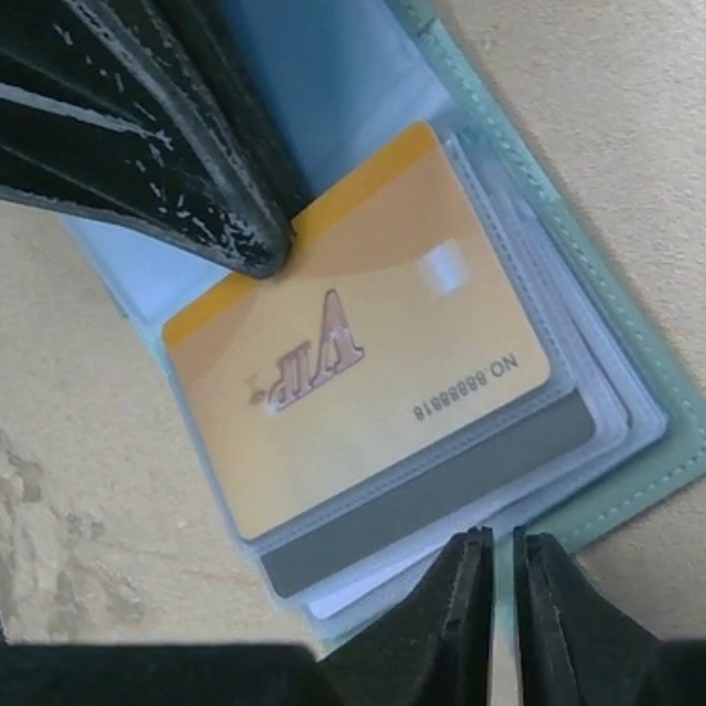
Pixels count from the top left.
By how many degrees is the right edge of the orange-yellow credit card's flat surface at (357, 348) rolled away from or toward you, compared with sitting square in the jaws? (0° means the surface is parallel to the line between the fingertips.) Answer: 21° toward
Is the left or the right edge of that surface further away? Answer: left
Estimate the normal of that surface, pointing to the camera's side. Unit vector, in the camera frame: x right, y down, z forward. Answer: x=-0.52, y=0.04, z=-0.85
